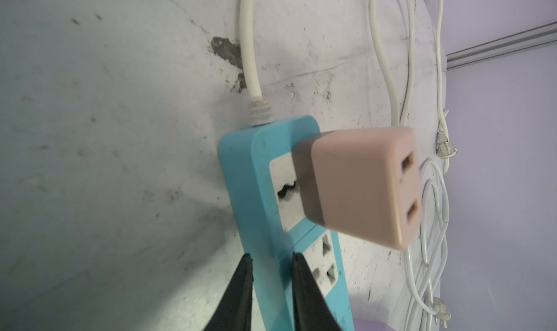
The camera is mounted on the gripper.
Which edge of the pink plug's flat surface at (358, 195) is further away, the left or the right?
the left edge
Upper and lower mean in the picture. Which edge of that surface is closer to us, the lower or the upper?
the upper edge
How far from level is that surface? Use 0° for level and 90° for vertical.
88 degrees
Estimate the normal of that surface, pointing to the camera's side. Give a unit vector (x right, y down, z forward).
(-0.69, 0.34, -0.64)
